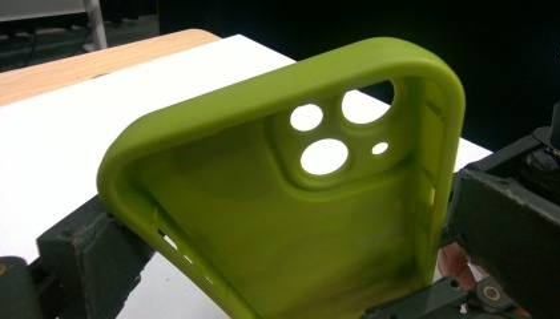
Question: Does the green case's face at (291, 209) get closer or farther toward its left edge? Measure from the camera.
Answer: Closer

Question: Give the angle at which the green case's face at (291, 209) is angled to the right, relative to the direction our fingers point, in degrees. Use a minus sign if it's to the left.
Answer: 10

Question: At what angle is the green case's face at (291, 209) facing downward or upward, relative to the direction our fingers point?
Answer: 15 deg down

